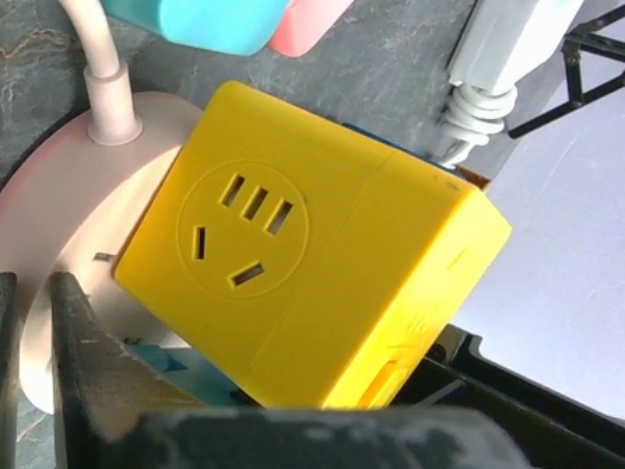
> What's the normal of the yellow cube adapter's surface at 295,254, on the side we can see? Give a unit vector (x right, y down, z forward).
x=-0.30, y=-0.11, z=-0.95
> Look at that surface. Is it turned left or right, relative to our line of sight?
Left
